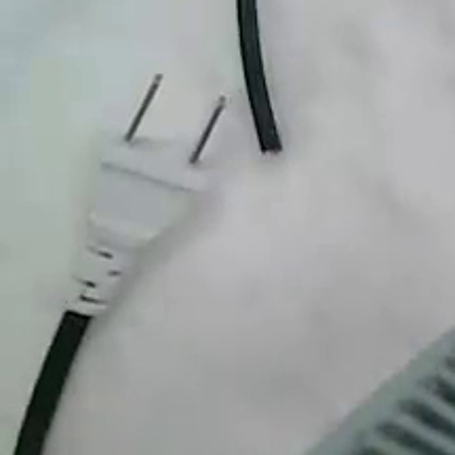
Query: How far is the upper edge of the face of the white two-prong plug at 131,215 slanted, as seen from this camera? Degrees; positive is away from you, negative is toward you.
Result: 6
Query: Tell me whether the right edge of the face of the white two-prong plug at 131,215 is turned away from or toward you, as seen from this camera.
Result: Toward
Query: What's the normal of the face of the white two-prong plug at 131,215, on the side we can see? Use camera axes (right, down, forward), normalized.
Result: x=-0.51, y=-0.06, z=-0.86
